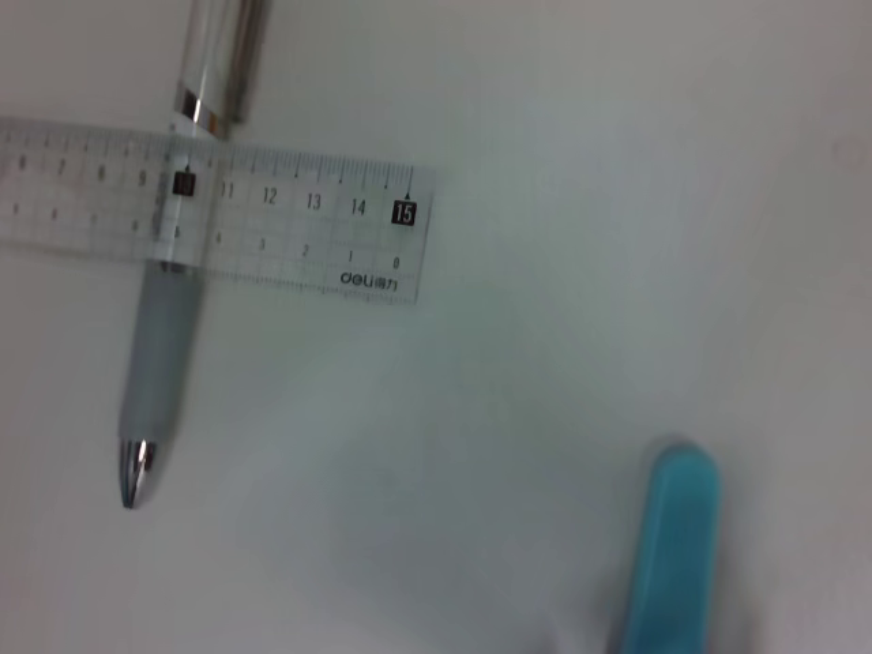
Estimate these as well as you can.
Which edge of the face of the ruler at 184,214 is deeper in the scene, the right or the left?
left
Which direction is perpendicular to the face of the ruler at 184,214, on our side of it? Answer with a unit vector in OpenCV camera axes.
x=-0.21, y=-0.04, z=-0.98
